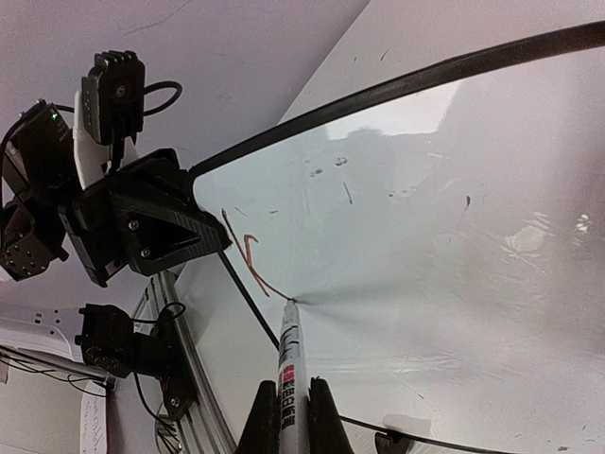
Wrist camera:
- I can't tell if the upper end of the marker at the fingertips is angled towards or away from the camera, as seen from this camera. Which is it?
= away from the camera
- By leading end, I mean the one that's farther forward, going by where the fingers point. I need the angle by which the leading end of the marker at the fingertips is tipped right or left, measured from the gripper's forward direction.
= 1 degree left
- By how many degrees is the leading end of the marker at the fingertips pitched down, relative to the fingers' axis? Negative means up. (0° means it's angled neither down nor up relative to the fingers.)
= 14
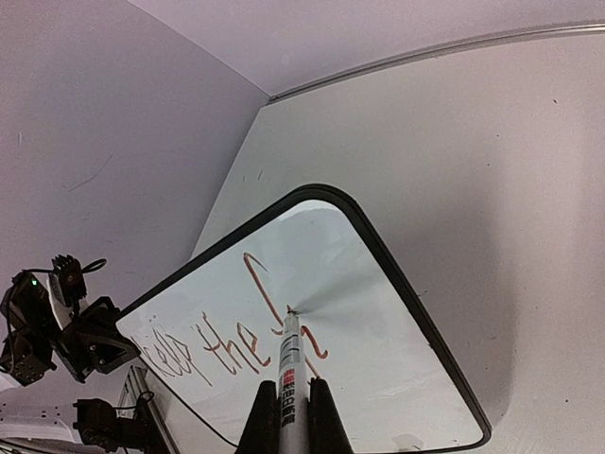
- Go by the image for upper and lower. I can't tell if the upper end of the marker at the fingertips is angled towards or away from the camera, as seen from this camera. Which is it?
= away from the camera
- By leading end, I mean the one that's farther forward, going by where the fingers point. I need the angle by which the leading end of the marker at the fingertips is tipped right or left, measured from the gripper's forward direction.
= 1 degree left
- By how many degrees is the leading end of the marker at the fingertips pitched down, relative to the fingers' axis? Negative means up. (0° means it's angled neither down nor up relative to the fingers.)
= 23
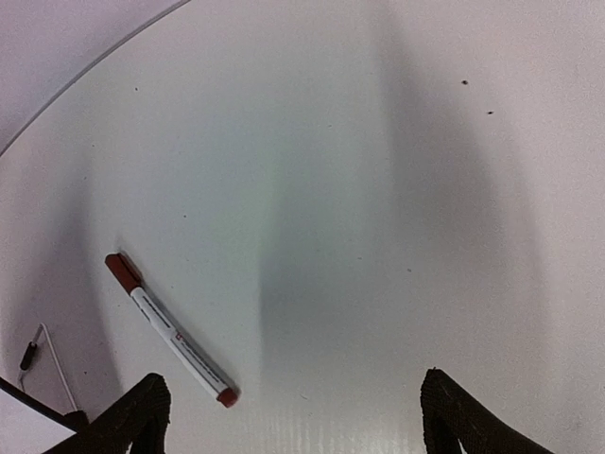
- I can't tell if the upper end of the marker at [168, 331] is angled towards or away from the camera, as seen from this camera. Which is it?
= away from the camera
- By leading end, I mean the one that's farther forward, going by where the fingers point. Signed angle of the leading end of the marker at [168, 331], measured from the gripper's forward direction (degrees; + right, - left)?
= -50
